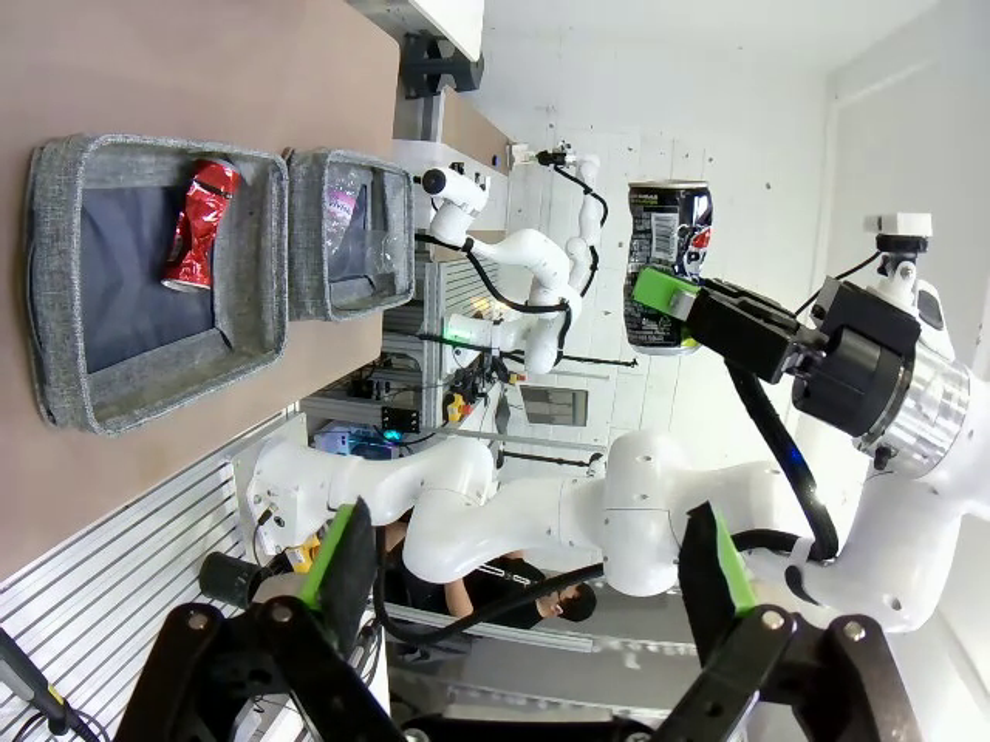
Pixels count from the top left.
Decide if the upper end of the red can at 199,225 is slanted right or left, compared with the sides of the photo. right
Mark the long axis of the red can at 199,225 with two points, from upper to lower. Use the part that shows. 221,160 and 180,291
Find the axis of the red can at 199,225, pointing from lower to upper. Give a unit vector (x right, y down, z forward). (0.23, -0.97, 0.06)
